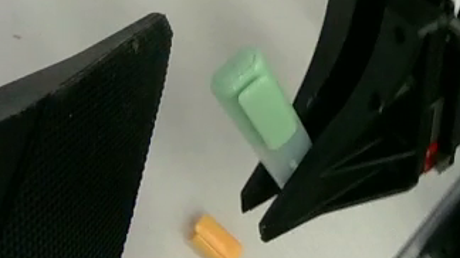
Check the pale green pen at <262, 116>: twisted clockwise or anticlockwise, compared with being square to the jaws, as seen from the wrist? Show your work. Ends: upper <225, 61>; lower <301, 172>
Axis, lower to upper (right, down, forward): [-0.42, -0.53, -0.74]
Fingers: [0.09, -0.92, 0.37]
Result: Anticlockwise.
